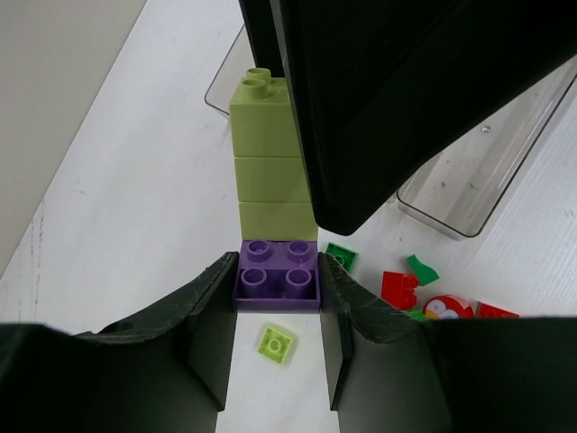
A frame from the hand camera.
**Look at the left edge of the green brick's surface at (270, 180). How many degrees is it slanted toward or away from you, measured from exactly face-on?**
6 degrees away

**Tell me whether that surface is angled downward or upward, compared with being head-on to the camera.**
down

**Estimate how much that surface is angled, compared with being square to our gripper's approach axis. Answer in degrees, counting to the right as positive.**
-3

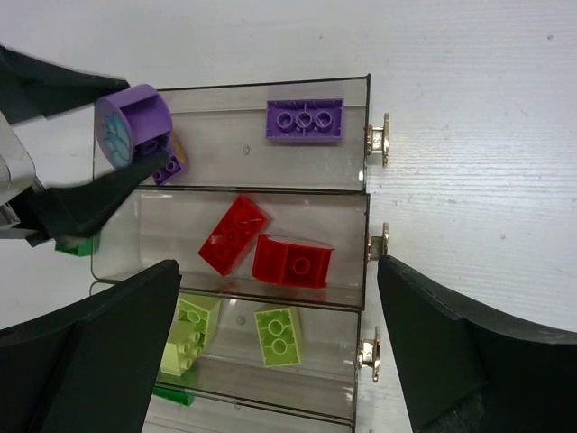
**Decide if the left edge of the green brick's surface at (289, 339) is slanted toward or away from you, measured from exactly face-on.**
away

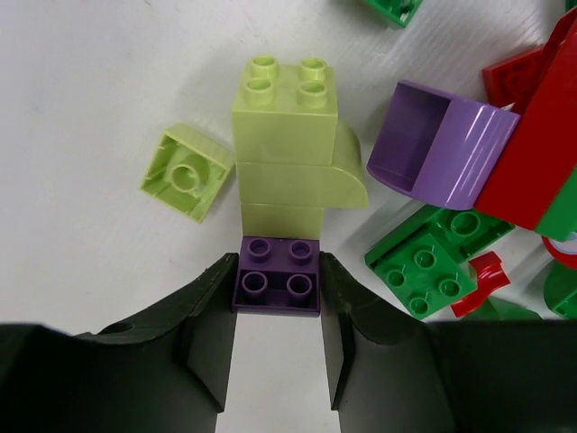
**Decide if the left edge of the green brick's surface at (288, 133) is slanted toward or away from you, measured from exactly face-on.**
away

